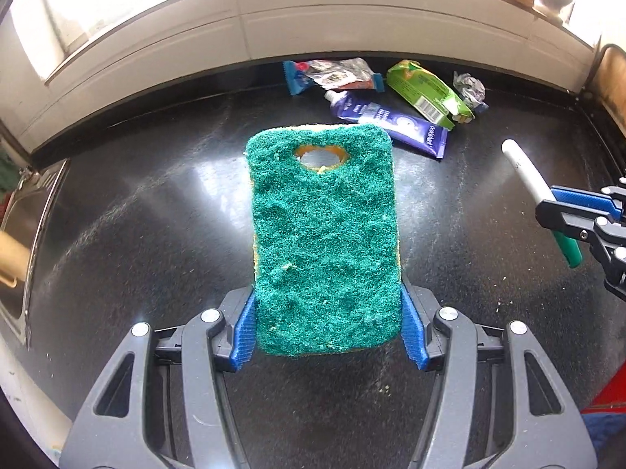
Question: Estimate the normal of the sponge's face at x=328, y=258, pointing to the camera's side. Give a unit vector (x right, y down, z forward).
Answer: [0.02, -0.08, -1.00]

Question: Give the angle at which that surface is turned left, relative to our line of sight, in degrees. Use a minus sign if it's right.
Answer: -5

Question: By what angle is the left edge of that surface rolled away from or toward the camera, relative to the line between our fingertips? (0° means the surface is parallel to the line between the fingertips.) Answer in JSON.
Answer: {"direction": "toward", "degrees": 3}

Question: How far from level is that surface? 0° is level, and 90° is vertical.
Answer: 19 degrees

